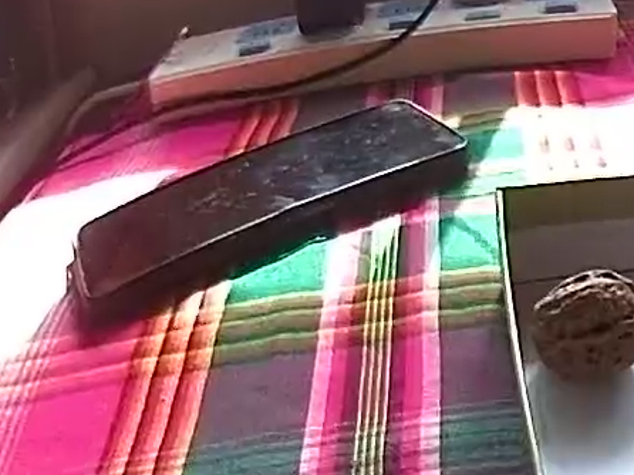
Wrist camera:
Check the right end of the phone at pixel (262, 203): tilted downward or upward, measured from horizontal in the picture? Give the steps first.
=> Ends: right (462, 134); left (70, 289)
Result: up
